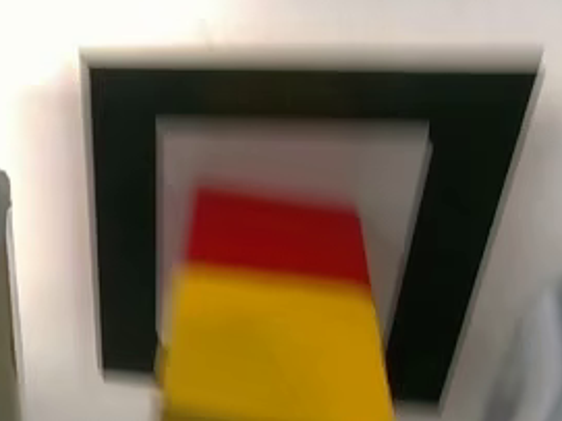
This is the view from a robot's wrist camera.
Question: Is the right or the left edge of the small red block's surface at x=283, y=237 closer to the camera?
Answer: Left

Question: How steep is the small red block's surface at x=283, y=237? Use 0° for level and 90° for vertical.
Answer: 86 degrees

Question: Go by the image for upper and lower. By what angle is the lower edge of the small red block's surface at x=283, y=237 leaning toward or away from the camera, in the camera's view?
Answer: 60 degrees toward

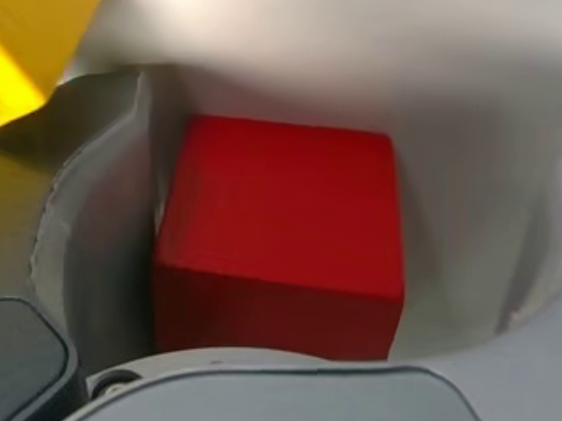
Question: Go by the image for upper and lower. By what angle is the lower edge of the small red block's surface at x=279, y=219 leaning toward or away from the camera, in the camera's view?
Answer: 43 degrees toward

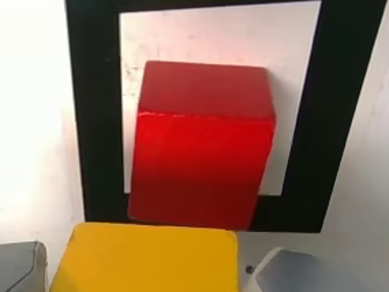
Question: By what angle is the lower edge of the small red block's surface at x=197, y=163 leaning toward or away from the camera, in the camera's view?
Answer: 30 degrees away

